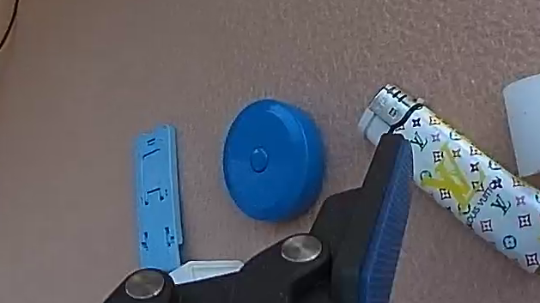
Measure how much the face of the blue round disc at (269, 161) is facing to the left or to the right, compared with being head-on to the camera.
Left by 43°.
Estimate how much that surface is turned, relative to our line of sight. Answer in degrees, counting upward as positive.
5
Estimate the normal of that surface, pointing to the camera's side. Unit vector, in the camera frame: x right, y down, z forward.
(-0.69, -0.08, -0.72)
